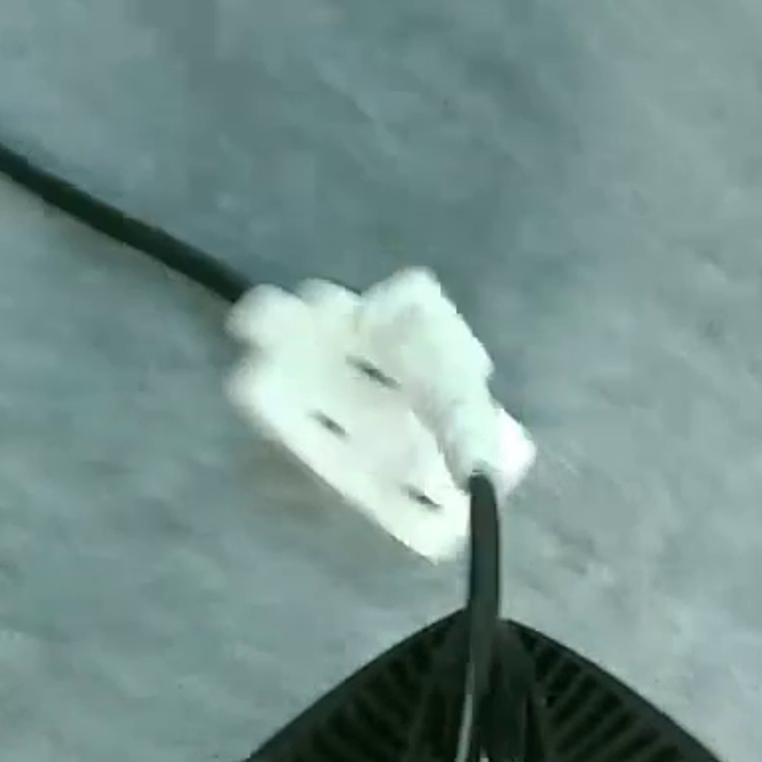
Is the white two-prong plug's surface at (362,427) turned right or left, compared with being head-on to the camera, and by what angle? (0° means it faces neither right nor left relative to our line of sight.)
left by 9 degrees
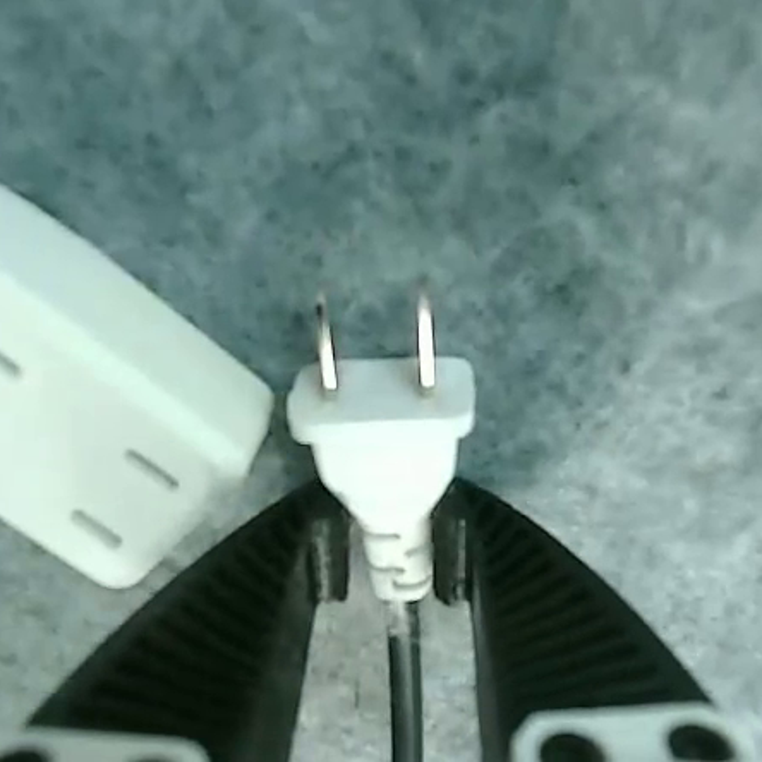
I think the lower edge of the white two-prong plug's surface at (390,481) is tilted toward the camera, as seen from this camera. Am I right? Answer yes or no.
no
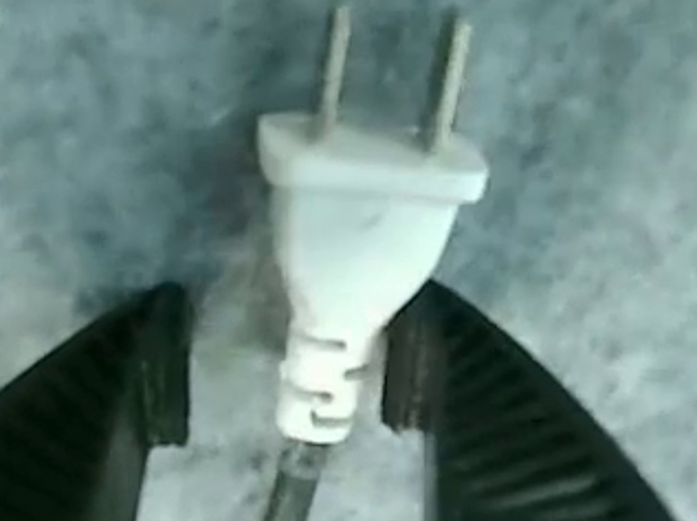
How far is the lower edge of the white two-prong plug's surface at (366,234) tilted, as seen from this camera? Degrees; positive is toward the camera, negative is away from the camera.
-30
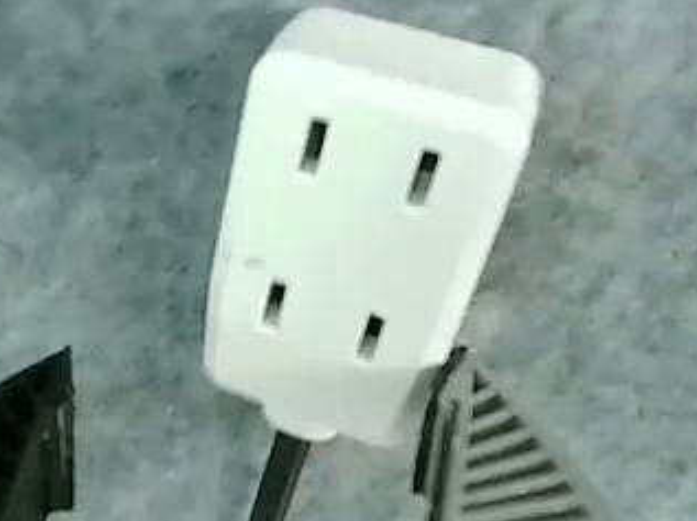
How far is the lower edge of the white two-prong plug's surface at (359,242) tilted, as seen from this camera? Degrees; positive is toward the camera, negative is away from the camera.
-34
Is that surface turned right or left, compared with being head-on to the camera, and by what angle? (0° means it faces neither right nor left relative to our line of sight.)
left by 6 degrees
